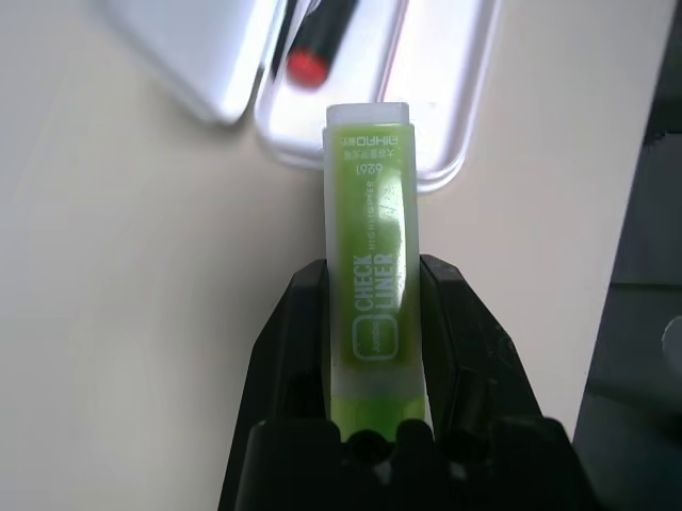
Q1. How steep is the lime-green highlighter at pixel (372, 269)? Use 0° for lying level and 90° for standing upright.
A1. 5 deg

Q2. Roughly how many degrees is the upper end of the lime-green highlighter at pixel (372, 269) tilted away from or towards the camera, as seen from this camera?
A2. 0 deg

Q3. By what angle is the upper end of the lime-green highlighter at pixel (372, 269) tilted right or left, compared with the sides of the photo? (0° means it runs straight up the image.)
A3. 3 deg left

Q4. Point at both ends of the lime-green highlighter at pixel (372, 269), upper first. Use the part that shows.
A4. (364, 103) and (379, 440)

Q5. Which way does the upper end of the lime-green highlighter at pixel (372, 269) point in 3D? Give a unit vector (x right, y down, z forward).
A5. [-0.04, -1.00, 0.04]

